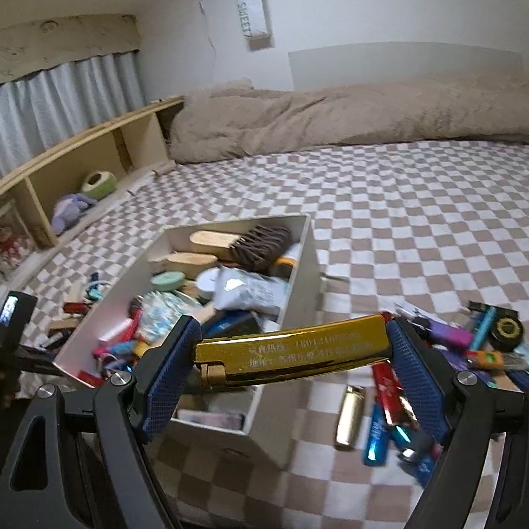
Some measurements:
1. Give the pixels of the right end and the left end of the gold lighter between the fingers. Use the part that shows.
x=397, y=331 and x=194, y=369
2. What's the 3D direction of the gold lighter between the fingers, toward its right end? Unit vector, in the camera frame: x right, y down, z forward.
[0.99, -0.16, 0.01]
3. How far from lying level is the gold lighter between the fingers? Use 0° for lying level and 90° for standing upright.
7 degrees
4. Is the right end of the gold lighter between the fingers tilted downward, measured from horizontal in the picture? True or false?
false
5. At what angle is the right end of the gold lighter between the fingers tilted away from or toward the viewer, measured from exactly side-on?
away by 4 degrees
